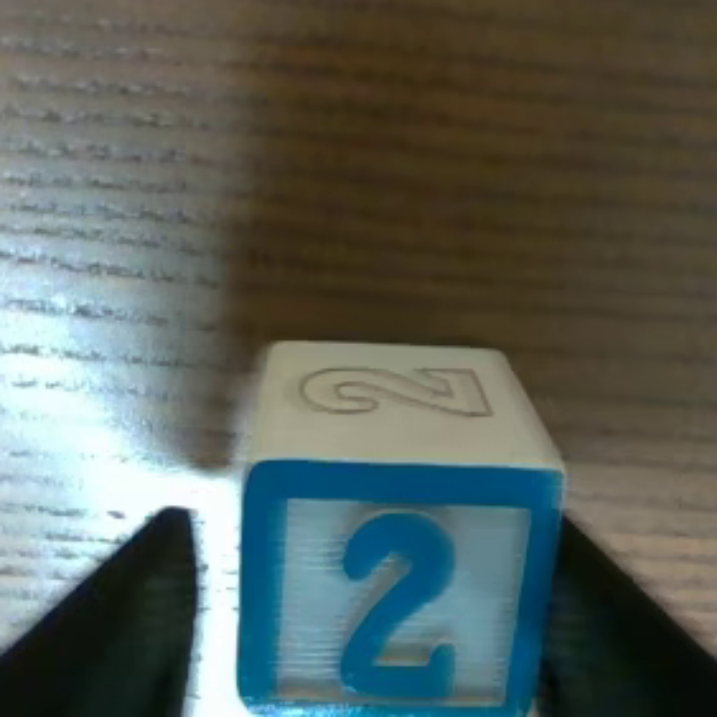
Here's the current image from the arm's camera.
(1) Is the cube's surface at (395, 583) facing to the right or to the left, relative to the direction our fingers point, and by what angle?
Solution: 0°
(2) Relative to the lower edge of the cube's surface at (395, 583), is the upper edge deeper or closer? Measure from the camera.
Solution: closer
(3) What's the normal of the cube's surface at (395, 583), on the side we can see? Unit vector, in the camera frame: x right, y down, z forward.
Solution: (0.01, 0.29, -0.96)
